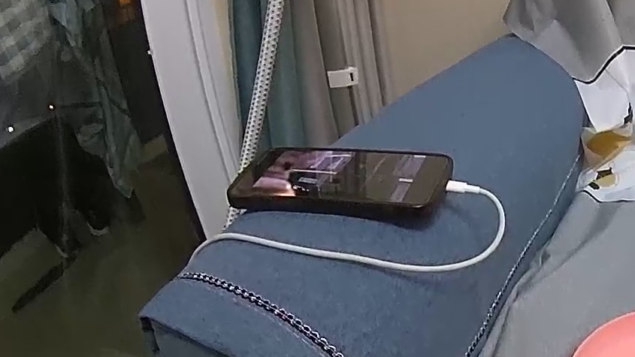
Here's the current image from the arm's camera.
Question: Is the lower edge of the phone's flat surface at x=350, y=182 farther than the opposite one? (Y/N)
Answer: N

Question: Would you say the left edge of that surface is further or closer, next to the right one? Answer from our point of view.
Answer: further

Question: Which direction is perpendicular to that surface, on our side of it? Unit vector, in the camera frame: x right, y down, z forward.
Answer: (-0.16, -0.86, -0.49)

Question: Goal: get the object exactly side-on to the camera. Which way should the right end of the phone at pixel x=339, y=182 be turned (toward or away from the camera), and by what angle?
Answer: turn it away from the camera by 23°

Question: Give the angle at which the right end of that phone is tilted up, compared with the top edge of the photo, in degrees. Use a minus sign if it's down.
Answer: -3

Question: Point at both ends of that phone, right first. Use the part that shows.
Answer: x=450, y=191 and x=228, y=177

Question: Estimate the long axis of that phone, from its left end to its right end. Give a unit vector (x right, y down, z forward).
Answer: (0.91, 0.07, -0.41)

